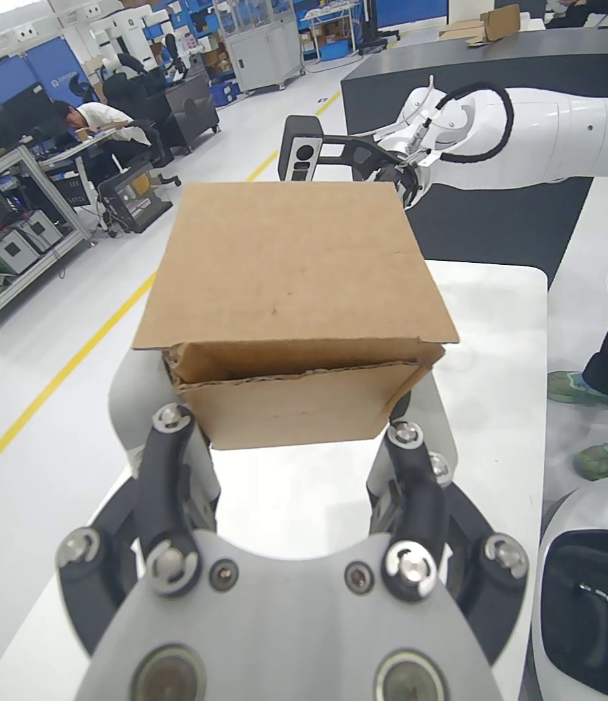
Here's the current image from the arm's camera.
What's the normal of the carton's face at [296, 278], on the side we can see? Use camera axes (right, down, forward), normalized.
x=0.05, y=-0.56, z=-0.82
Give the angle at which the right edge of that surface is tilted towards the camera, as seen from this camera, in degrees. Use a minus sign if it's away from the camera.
-2
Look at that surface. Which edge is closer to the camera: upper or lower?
Lower.
